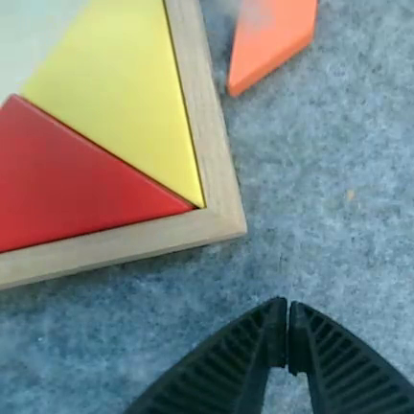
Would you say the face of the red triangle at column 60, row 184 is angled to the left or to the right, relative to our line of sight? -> to the left
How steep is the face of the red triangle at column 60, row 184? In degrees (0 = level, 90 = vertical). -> 1°
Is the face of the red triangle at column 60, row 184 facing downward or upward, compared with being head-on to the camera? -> upward
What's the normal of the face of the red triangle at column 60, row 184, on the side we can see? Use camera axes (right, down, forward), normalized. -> x=-0.24, y=-0.19, z=-0.95
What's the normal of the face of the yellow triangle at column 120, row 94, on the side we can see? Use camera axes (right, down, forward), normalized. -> x=-0.22, y=-0.21, z=-0.95
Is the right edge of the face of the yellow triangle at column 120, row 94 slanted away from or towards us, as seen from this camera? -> towards us
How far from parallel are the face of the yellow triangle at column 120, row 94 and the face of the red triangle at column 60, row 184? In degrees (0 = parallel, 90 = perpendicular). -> 2°
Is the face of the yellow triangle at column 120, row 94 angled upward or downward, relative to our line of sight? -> upward
